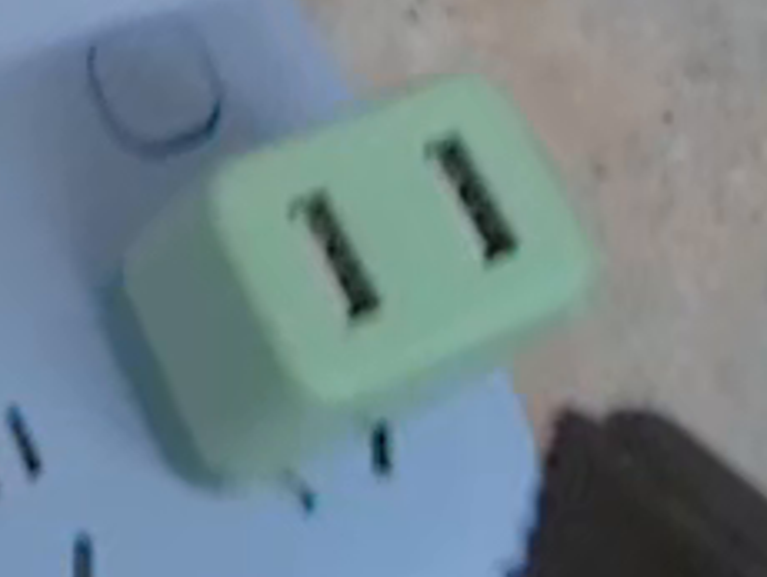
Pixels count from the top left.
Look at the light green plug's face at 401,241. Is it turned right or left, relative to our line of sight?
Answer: right
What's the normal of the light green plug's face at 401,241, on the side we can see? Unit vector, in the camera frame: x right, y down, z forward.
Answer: x=0.37, y=-0.23, z=-0.90
